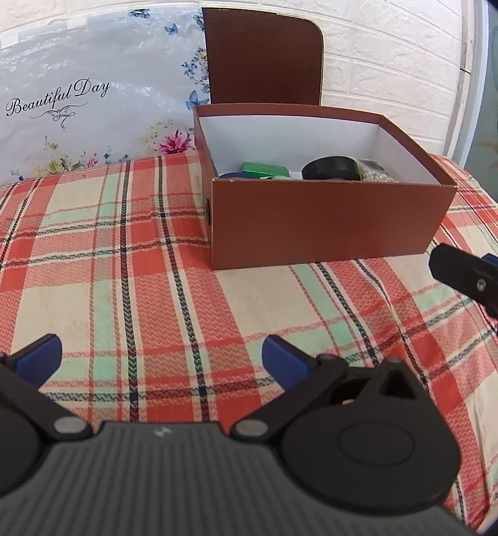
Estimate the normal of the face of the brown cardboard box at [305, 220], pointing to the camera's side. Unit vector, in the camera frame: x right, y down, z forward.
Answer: (0.17, 0.77, -0.61)
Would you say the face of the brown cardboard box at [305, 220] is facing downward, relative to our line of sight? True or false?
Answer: True
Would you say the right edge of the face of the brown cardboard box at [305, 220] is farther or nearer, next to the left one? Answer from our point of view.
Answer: Farther
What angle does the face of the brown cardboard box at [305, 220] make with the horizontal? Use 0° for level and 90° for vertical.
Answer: 86°
